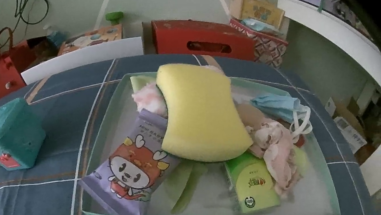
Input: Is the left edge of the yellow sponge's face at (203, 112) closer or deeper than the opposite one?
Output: Closer
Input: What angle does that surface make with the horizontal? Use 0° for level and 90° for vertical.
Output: 18°
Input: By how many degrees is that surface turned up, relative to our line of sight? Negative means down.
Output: 37
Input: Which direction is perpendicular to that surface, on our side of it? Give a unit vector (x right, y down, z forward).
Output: [0.26, -0.59, -0.77]
